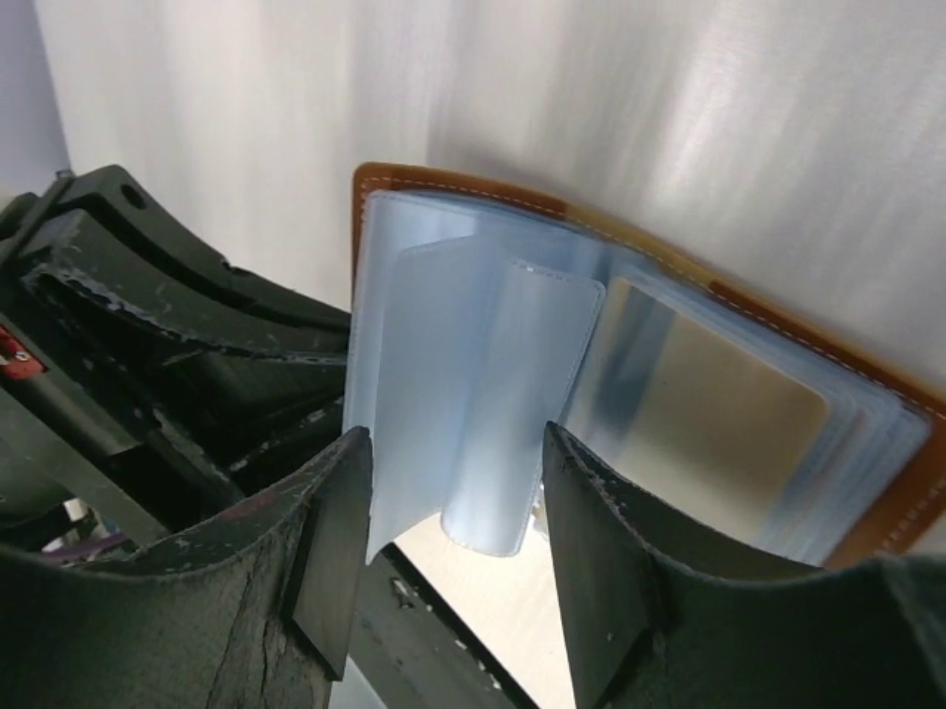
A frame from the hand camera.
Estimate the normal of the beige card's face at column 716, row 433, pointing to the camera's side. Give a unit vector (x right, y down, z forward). (-0.72, 0.28, -0.64)
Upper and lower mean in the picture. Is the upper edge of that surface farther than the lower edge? No.
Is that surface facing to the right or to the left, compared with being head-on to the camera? To the left.
